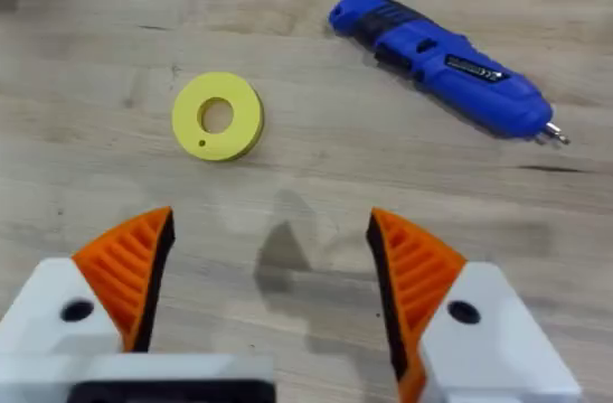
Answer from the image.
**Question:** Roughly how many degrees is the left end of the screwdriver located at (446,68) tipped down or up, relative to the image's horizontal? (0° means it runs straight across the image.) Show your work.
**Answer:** Ends: left (335,4); right (571,140)
Result: 30° up.

